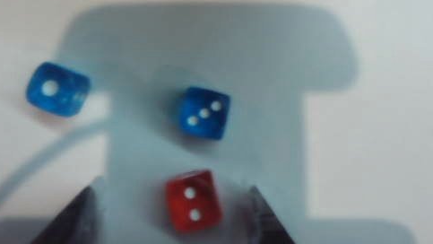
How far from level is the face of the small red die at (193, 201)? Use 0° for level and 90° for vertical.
2°.
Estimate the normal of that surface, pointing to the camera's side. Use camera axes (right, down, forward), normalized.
x=-0.02, y=0.01, z=-1.00
